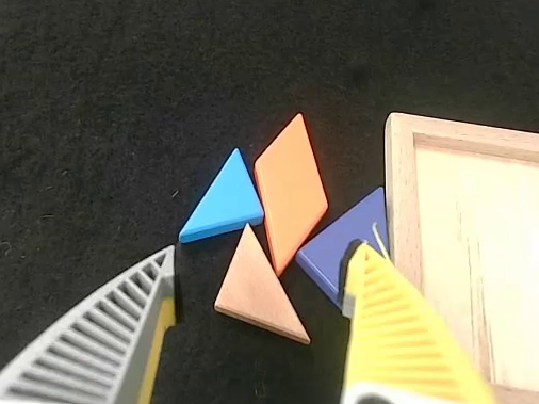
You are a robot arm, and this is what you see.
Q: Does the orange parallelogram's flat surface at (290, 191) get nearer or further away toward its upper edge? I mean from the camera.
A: Further away.
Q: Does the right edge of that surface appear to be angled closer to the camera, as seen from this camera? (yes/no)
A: No.
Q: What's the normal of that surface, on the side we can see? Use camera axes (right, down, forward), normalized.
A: (0.13, -0.44, -0.89)
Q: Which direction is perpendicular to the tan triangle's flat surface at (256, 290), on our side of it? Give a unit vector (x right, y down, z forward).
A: (0.15, -0.41, -0.90)
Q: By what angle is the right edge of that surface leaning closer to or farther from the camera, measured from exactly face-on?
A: 8 degrees farther.
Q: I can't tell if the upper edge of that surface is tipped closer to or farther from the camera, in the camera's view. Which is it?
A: Farther.
